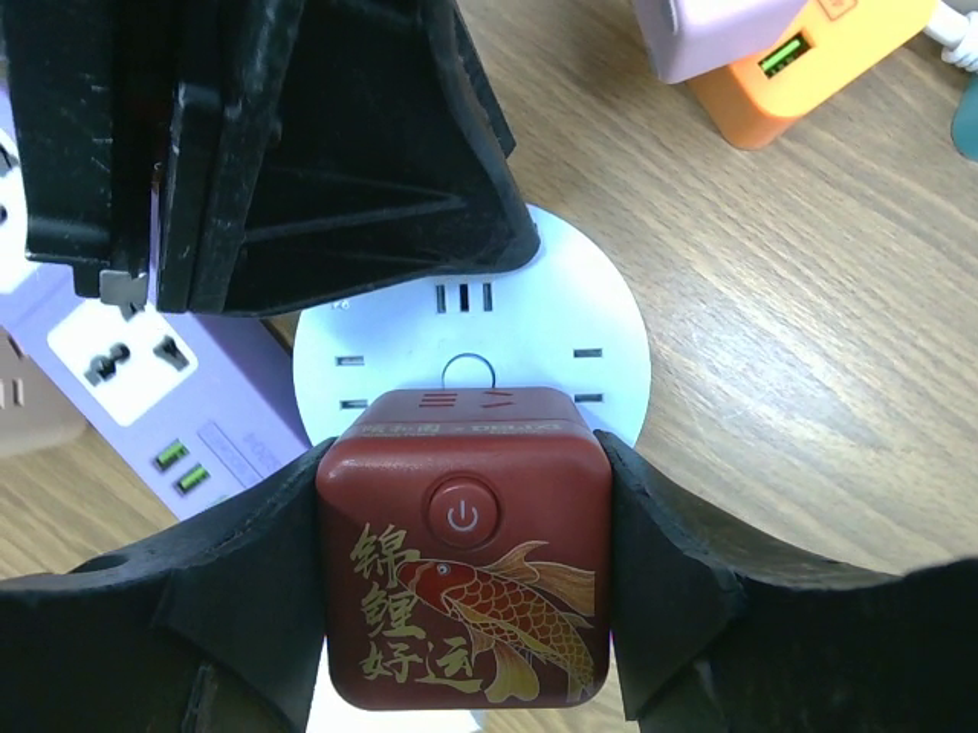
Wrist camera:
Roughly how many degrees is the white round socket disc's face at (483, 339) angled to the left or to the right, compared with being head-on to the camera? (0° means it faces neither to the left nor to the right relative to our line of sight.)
4° left
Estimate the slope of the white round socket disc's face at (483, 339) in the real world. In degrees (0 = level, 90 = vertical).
5°
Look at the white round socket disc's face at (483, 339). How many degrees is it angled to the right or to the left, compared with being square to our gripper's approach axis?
4° left
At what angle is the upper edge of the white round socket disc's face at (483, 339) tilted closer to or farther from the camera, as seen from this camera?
8° closer
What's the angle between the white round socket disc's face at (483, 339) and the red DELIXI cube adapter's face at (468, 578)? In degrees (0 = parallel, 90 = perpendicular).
7°
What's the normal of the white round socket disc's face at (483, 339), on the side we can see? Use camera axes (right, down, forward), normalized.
x=-0.07, y=0.18, z=-0.98
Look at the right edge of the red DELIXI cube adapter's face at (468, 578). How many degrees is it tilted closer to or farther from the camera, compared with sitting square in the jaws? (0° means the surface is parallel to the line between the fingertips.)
0°
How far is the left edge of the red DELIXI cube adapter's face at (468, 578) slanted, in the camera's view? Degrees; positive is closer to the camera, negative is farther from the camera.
-2
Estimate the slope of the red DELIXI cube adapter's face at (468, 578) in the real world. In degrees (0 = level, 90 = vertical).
9°
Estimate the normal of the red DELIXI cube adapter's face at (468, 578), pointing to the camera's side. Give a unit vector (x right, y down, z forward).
x=-0.01, y=0.06, z=-1.00
